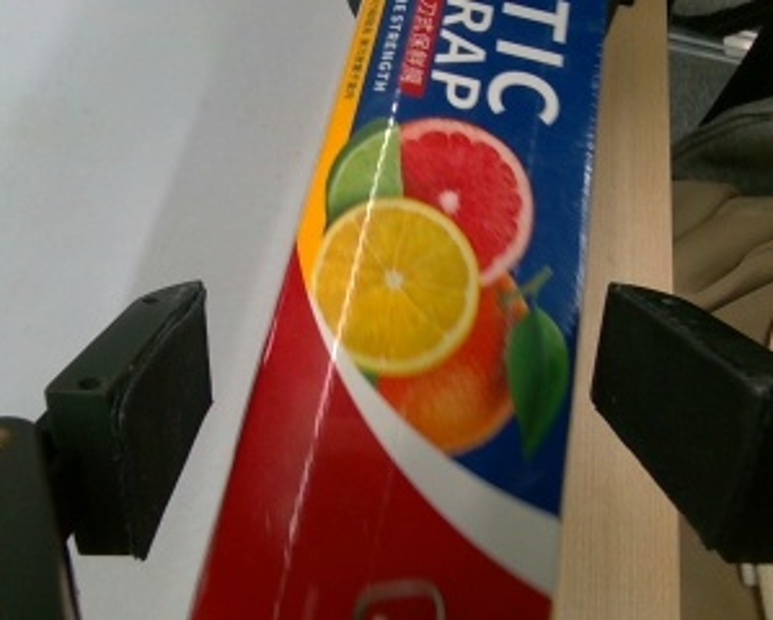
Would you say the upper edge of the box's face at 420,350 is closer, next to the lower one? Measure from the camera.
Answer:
No.
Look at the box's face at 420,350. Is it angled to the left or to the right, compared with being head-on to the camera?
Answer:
Right.
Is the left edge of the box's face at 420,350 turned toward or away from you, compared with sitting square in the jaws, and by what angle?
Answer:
Toward by 2°.
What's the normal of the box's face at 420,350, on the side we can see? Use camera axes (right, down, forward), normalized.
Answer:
(0.10, -0.29, -0.95)
